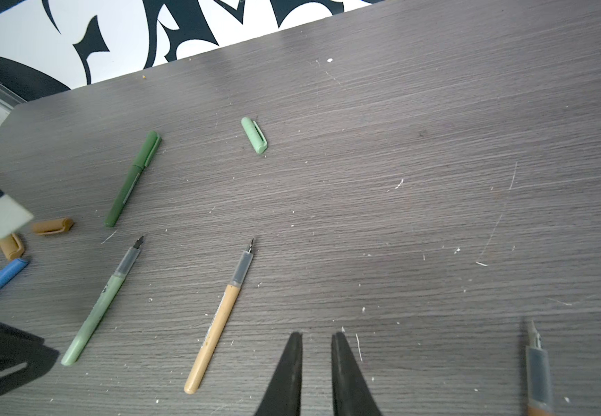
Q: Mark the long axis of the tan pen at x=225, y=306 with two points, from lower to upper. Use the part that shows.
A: x=188, y=393 and x=254, y=239
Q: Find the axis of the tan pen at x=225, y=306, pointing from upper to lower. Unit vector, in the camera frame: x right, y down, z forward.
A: [-0.34, 0.87, -0.36]
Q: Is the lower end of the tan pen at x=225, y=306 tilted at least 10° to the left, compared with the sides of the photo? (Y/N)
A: Y
